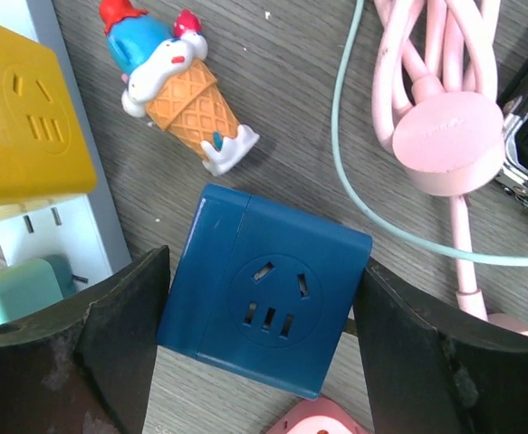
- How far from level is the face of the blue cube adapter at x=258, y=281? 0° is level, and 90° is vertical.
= 6 deg.
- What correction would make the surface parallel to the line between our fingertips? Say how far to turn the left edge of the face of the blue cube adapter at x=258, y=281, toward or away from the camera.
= Turn it toward the camera by 1 deg.
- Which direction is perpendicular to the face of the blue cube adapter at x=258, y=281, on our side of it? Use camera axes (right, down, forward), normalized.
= (-0.03, 0.00, -1.00)
